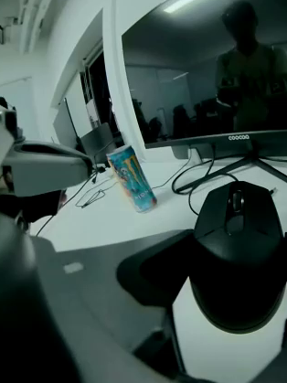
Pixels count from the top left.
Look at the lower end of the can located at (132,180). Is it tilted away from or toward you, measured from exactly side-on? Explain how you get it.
Ends: lower (149,209); upper (117,148)
Axis, upper to lower (right, down, forward): (0.45, 0.81, 0.38)
Result: Away.

